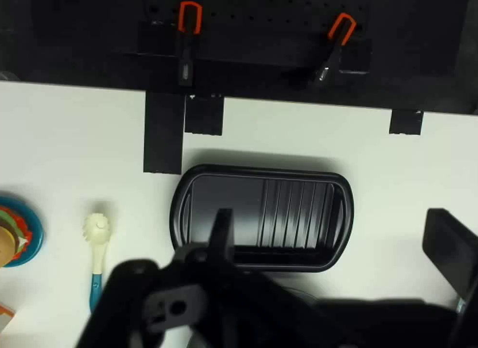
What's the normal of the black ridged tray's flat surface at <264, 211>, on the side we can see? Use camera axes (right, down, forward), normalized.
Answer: x=0.11, y=0.29, z=-0.95
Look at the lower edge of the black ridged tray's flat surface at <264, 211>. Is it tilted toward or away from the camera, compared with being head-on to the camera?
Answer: Away.
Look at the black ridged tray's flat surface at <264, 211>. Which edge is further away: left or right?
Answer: Right.
